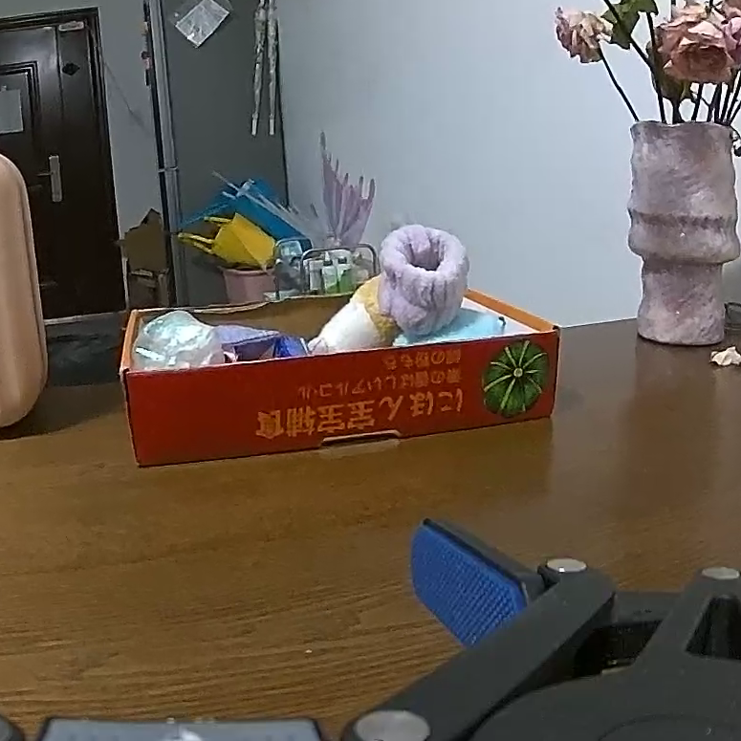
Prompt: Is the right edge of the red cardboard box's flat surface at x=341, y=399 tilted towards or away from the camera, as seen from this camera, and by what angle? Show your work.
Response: Normal (right, down, forward): x=0.29, y=0.31, z=-0.91
Result: 15° away

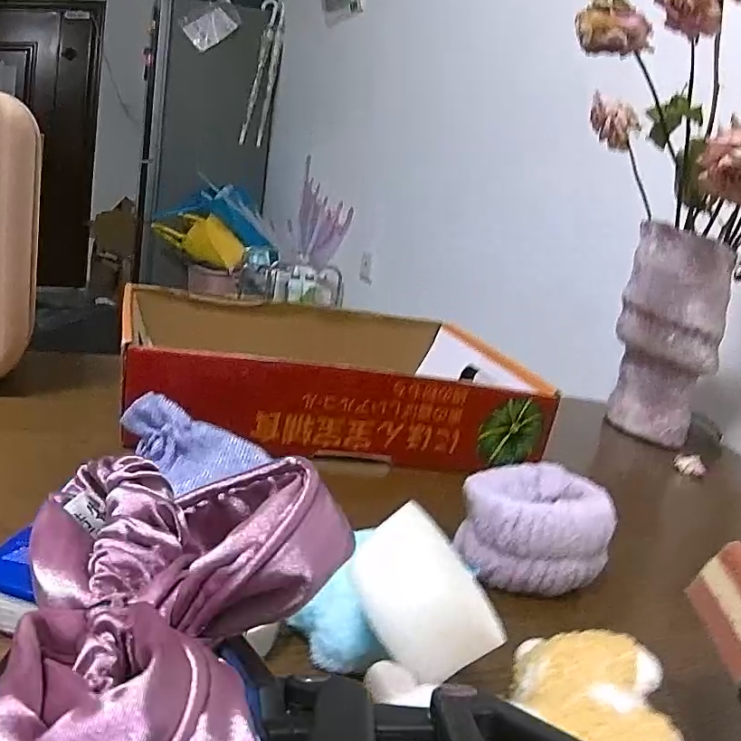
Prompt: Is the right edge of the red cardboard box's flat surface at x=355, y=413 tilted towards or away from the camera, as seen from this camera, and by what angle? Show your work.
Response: Normal (right, down, forward): x=0.31, y=0.34, z=-0.89
Result: 18° away

